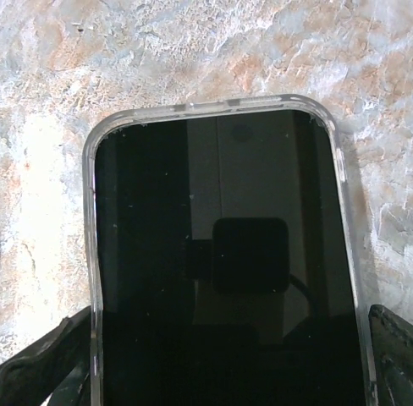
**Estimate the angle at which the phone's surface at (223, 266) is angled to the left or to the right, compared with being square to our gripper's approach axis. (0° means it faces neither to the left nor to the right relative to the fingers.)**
0 degrees

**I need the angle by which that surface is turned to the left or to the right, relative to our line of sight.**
2 degrees left

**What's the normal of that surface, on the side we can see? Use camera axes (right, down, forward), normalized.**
(-0.09, -0.11, -0.99)

